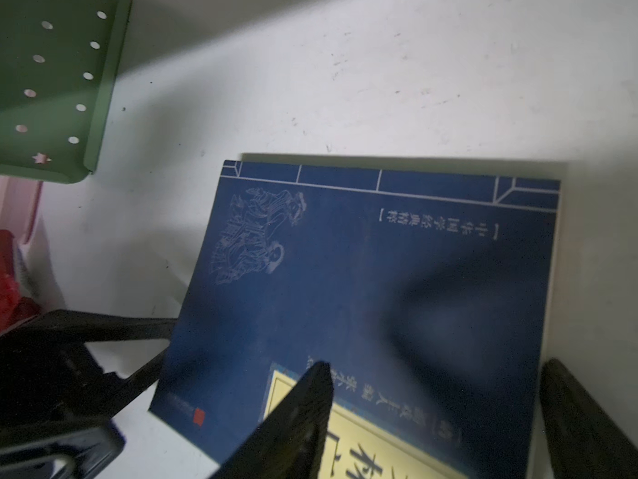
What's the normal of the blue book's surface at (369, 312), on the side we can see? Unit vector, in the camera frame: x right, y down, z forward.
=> [-0.71, -0.08, -0.70]
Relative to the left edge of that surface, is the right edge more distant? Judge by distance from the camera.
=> No
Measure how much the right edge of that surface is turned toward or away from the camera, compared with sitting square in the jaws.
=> 25° toward
